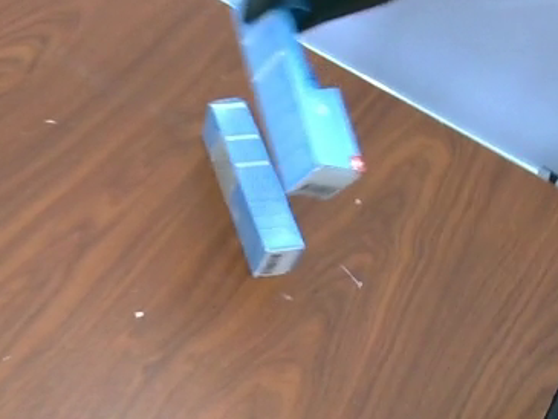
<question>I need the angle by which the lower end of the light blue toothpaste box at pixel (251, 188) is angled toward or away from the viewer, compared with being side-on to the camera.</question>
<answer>toward by 36°</answer>
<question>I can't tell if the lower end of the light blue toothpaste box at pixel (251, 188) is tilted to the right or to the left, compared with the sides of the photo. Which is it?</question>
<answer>right</answer>
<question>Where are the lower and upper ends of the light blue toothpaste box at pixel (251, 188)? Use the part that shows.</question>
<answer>(284, 272) and (217, 99)</answer>
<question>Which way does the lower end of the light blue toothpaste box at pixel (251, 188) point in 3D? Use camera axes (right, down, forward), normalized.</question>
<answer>(0.32, 0.78, -0.54)</answer>
